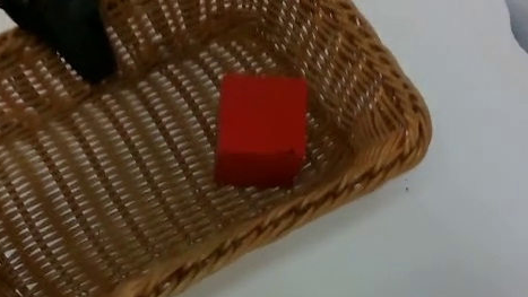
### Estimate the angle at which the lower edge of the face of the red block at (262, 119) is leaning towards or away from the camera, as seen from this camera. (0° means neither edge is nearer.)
Towards by 25 degrees.

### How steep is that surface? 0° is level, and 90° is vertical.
13 degrees.

